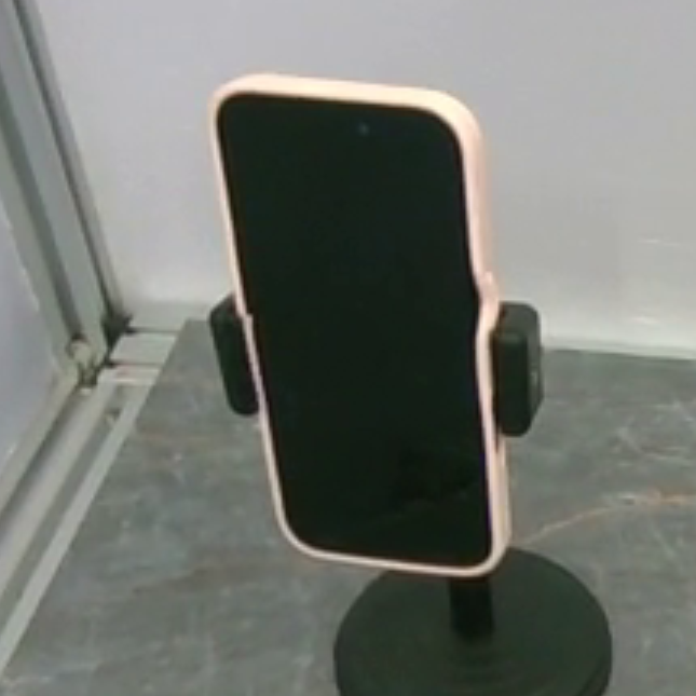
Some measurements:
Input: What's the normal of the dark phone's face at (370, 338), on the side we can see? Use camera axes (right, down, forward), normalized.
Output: x=-0.43, y=0.40, z=-0.81
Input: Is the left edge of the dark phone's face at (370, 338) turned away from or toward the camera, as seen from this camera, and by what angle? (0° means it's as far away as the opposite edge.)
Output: away by 27 degrees
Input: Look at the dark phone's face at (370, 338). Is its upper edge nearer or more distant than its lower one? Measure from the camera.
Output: nearer
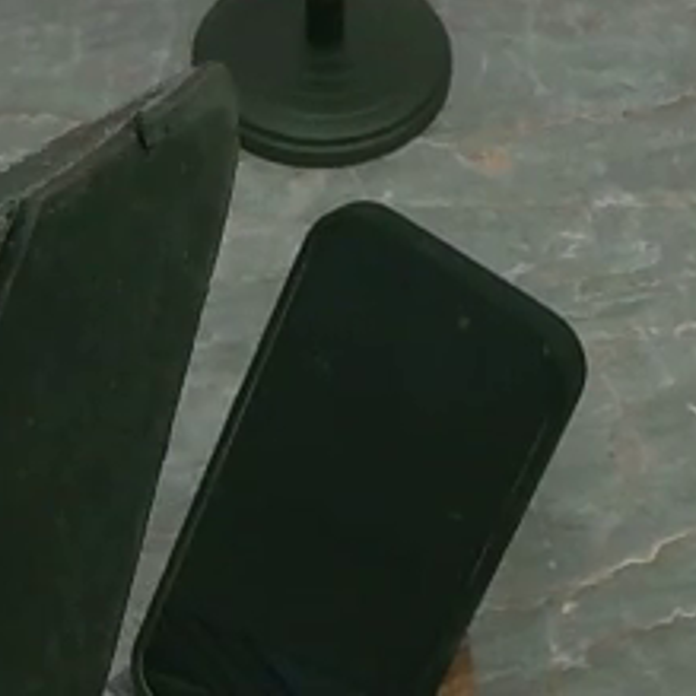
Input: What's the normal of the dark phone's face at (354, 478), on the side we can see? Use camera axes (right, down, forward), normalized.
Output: x=-0.48, y=0.31, z=-0.82
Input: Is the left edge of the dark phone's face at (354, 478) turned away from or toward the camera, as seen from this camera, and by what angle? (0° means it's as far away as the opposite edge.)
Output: away by 31 degrees
